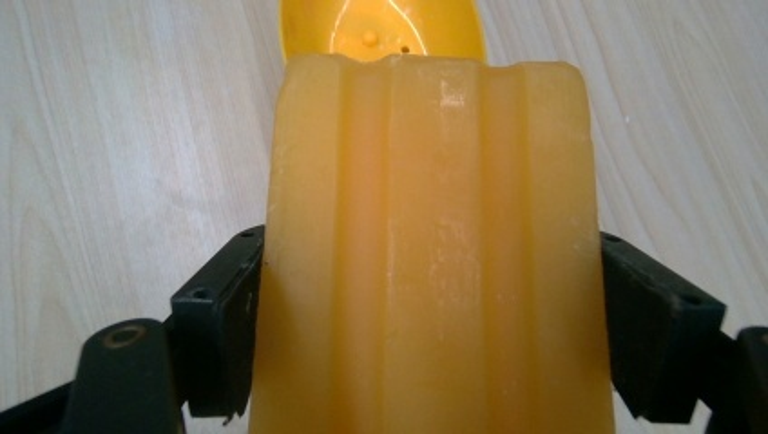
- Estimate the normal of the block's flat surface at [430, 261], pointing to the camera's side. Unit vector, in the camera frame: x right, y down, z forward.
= (0.01, -0.16, -0.99)
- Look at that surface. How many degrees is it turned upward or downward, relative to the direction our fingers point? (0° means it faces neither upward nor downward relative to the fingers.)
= 27° up
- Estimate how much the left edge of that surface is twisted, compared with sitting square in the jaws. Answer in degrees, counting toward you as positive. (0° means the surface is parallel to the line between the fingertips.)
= 0
